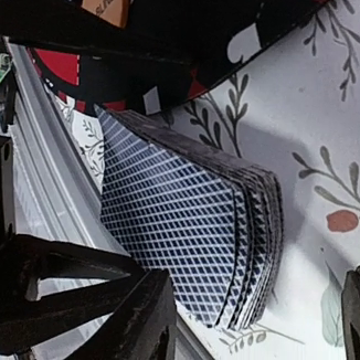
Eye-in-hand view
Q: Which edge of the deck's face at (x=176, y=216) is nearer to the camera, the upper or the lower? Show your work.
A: Normal (right, down, forward): (-0.75, 0.24, -0.61)
Result: Upper
